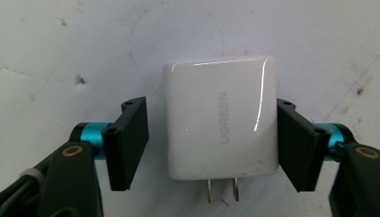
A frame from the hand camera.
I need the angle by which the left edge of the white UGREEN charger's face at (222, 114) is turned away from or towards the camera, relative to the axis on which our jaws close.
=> 0 degrees
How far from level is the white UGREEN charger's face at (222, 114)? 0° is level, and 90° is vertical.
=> 1 degree
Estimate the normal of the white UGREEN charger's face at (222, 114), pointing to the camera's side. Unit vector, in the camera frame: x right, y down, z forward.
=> x=0.01, y=0.04, z=-1.00
